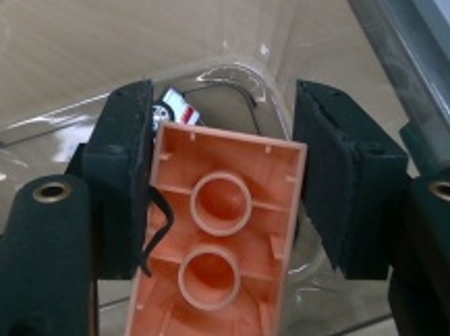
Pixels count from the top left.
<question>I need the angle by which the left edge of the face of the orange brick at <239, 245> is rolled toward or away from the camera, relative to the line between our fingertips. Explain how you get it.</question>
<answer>Normal (right, down, forward): (-0.01, 0.00, -1.00)
Line between the fingertips: (1.00, 0.00, 0.09)
Result: away by 6°</answer>
